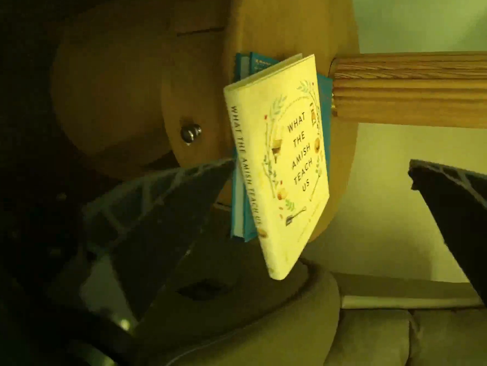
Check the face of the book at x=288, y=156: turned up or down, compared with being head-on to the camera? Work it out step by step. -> Normal (right, down, forward): (0.78, 0.18, -0.60)
Result: Down.
